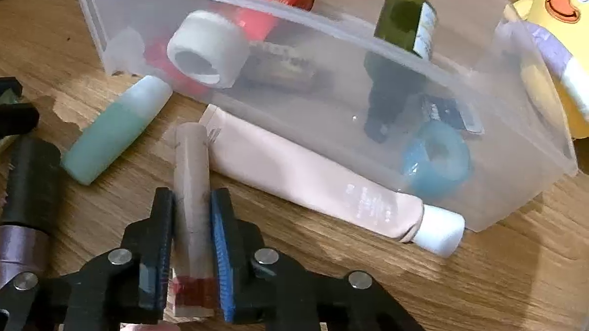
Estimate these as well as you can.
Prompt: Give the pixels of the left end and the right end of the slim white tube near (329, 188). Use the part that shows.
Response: (195, 130) and (458, 243)

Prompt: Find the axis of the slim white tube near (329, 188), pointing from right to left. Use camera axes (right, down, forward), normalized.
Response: [-0.91, -0.39, 0.14]

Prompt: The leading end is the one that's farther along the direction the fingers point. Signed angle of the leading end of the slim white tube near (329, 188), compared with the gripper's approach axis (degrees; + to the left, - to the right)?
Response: 55

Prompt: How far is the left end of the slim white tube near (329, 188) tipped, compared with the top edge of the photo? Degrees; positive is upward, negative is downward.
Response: 23

